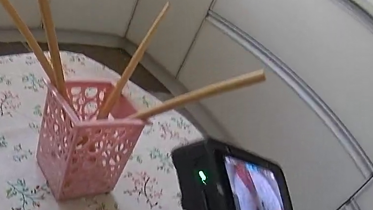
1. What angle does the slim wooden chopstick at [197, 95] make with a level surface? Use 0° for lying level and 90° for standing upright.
54°
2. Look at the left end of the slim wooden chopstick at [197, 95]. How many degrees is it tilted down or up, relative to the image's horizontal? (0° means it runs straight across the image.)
19° down
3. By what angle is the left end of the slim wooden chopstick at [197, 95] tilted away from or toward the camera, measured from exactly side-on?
17° away
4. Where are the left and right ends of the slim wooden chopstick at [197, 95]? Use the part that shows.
[128, 121] and [265, 74]
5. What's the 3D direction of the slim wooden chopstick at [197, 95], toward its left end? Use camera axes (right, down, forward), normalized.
(-0.88, 0.34, 0.33)
